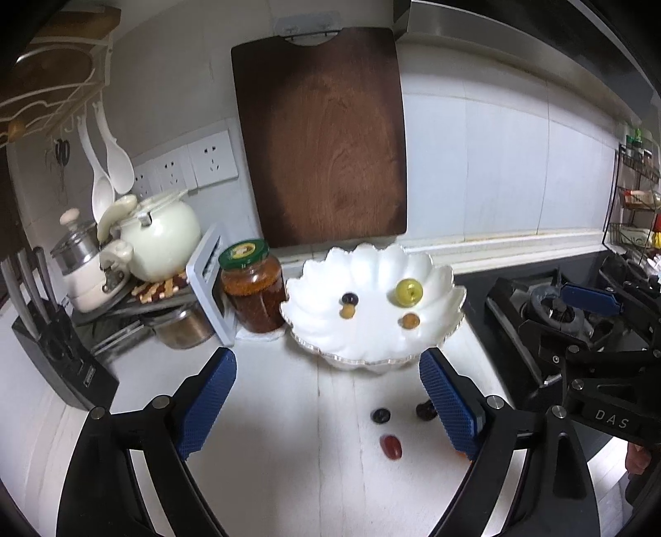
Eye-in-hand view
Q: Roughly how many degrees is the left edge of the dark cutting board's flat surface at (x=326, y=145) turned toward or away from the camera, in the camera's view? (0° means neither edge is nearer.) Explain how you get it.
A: Normal (right, down, forward): (0.03, 0.52, -0.85)
Result: toward by 1°
